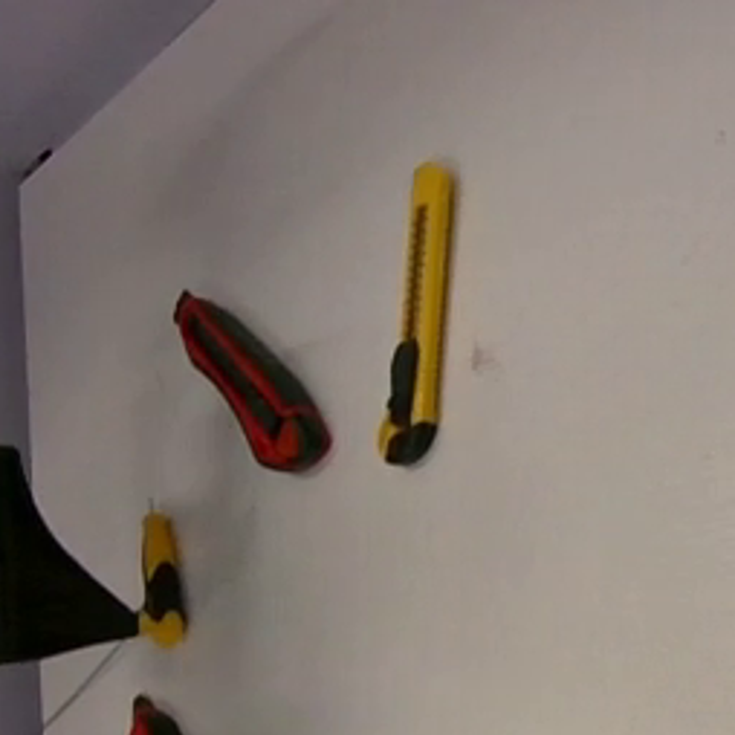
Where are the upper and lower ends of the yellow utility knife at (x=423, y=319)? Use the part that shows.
(x=436, y=163) and (x=410, y=465)
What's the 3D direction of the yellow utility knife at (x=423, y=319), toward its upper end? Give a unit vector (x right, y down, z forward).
[0.12, -0.98, 0.18]
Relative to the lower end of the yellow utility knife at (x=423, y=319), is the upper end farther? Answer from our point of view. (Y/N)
Y
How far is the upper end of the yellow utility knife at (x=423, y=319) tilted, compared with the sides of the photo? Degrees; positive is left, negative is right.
-5
